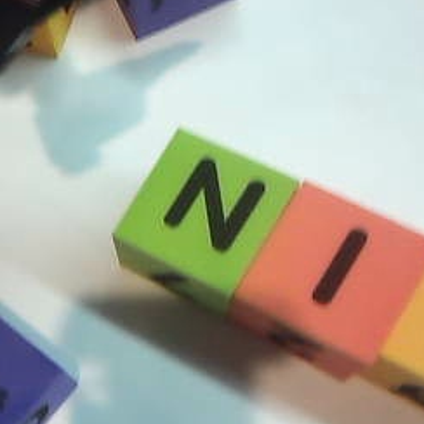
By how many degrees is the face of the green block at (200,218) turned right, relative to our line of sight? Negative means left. 1
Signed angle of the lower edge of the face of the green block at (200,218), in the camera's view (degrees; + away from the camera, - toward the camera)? -17
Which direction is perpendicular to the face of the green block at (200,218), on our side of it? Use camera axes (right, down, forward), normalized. [0.03, -0.30, -0.95]
